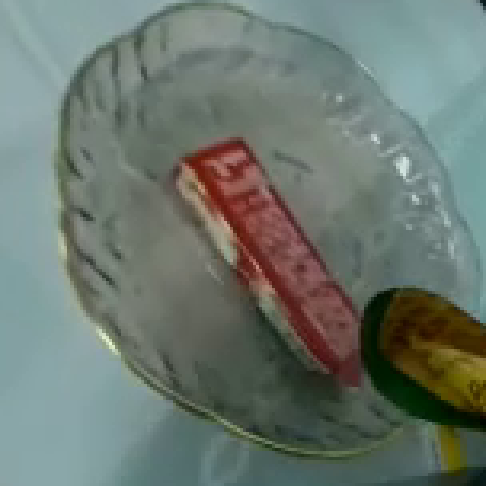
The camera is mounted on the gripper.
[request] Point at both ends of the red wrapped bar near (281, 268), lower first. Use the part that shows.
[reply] (362, 380) and (206, 147)
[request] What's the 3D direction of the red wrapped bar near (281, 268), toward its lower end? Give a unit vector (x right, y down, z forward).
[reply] (0.53, 0.84, -0.13)
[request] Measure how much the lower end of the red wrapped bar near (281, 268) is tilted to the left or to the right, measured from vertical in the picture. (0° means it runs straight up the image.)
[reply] right by 34 degrees
